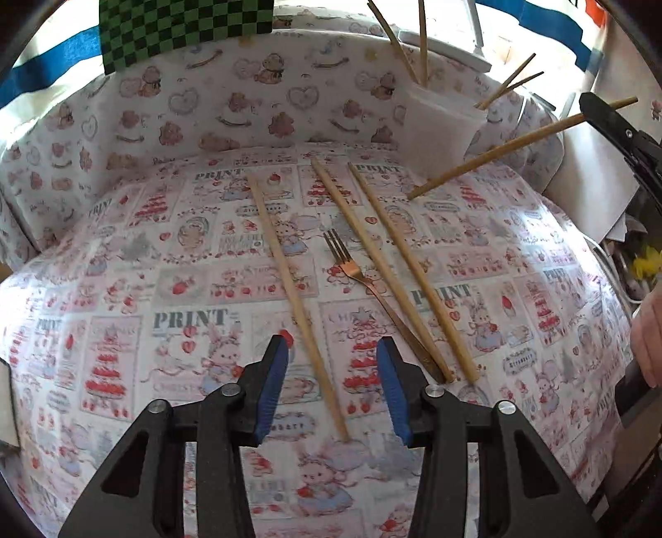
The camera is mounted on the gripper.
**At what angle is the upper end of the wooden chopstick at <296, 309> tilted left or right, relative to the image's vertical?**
20° left

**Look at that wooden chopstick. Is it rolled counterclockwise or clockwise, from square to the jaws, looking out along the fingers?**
counterclockwise

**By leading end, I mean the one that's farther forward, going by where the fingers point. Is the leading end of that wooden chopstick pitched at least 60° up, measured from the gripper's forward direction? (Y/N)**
N

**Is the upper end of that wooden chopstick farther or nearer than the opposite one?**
farther

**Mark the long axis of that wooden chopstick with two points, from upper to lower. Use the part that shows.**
<251, 173> and <350, 440>

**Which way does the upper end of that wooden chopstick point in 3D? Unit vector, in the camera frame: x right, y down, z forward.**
x=-0.37, y=-0.77, z=0.52

